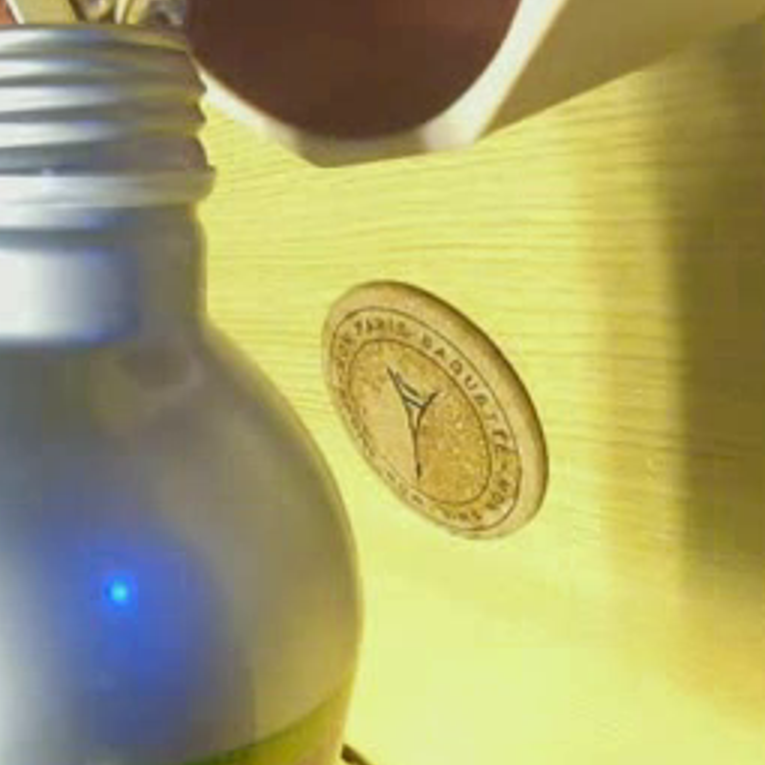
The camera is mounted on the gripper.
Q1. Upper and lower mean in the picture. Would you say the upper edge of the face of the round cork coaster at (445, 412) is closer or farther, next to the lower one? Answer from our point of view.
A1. closer

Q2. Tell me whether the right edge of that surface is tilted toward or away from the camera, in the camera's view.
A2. toward

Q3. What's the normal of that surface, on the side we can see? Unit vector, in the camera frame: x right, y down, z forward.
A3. x=-0.67, y=0.45, z=-0.59

